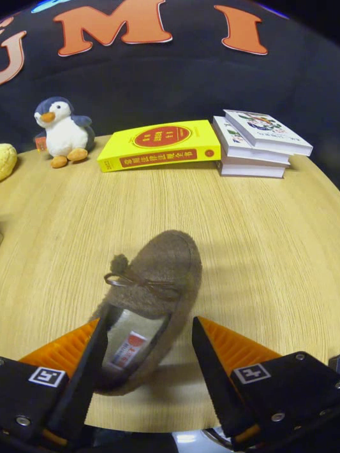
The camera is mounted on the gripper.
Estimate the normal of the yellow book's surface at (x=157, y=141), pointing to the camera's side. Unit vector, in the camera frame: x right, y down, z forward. x=-0.15, y=-0.60, z=-0.79
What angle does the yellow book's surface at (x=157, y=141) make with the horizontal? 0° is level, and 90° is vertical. 8°
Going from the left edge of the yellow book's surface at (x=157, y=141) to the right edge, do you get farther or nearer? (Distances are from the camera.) nearer
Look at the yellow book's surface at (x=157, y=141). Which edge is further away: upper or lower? upper
